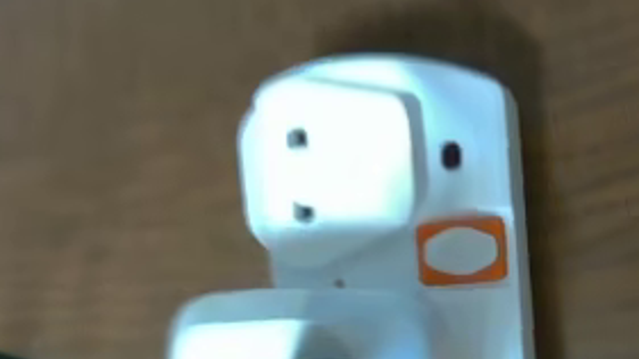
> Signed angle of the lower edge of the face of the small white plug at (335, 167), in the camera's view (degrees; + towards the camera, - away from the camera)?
6
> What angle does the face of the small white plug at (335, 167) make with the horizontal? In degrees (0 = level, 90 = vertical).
1 deg
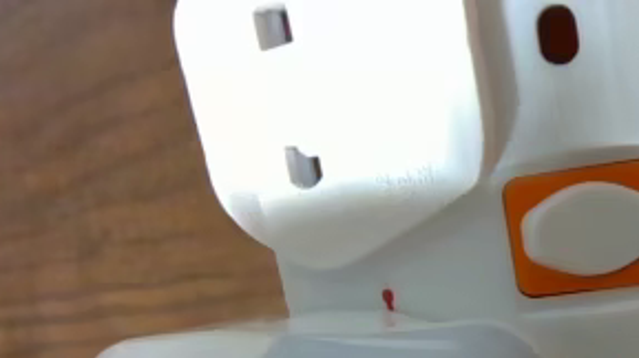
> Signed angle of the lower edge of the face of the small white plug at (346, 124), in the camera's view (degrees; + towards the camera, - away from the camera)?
-1
